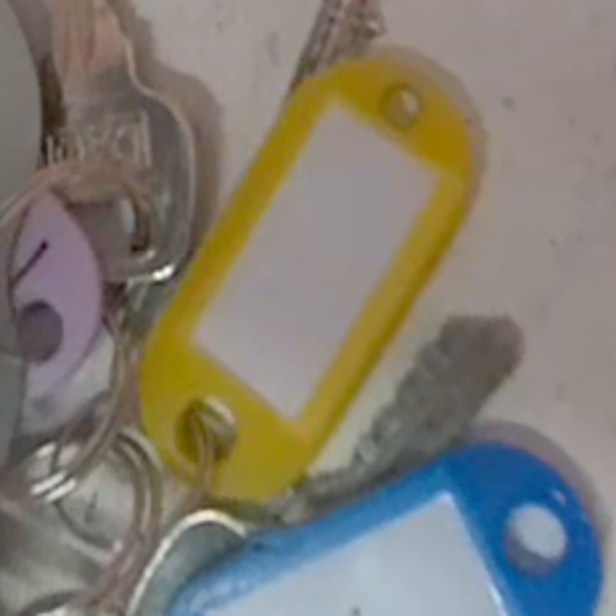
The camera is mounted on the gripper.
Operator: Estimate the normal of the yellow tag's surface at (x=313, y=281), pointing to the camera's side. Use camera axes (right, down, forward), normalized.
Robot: [-0.23, 0.01, -0.97]
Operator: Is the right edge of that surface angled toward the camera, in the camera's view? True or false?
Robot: true
